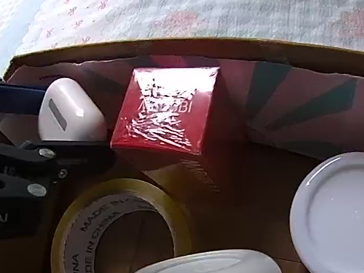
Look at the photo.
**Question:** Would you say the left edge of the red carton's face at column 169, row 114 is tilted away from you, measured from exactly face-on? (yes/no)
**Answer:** Yes.

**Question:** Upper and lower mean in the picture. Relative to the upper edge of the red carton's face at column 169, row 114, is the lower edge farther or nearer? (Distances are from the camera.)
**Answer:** Nearer.

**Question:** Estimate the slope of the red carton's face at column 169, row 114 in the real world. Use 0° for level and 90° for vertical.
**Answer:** 2°.

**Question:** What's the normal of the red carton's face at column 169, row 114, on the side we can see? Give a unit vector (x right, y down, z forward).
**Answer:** (-0.29, -0.42, -0.86)

